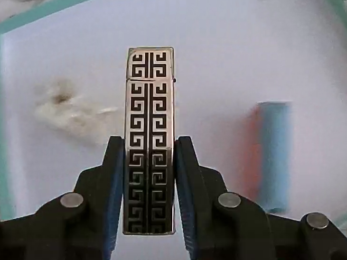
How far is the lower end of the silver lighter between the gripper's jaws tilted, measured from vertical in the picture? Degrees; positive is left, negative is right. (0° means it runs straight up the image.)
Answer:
0
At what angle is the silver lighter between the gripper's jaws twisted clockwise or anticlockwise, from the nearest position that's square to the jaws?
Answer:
1° anticlockwise
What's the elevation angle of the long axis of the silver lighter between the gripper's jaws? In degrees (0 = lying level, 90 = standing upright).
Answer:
3°
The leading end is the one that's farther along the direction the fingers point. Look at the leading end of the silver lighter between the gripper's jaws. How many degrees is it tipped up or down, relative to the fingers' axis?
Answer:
52° up
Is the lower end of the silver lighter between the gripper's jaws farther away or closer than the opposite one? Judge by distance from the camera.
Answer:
Closer
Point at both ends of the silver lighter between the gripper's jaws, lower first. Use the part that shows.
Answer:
(150, 236) and (148, 46)
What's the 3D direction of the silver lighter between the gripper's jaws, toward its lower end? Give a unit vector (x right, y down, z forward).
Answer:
x=0.03, y=0.98, z=-0.19
